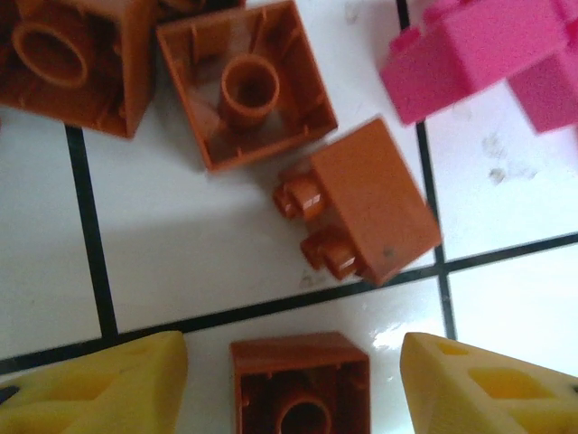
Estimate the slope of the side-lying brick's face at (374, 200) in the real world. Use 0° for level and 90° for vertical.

0°

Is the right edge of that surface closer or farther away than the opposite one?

farther away

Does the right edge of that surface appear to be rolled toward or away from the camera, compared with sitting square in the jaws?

away from the camera

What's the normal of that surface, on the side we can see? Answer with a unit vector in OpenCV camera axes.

[0.24, -0.01, -0.97]

